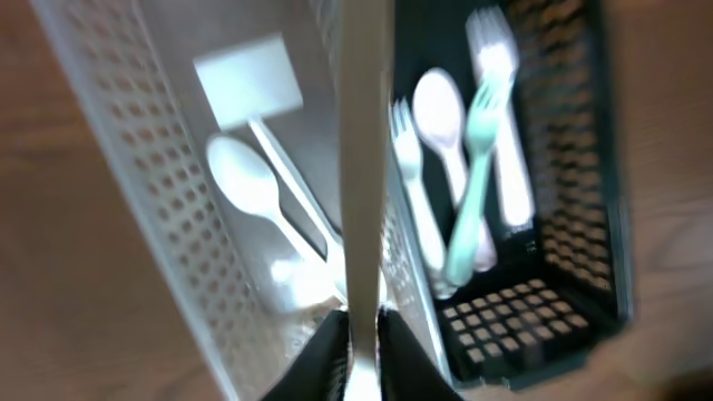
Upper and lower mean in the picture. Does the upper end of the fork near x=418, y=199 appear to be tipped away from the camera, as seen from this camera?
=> No
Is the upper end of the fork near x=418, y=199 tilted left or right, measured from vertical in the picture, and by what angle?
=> Left by 14 deg
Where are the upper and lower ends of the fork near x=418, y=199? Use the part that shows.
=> x=393, y=101 and x=443, y=298
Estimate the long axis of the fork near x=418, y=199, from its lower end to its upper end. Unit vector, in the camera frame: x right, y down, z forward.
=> x=-0.27, y=-0.94, z=-0.21
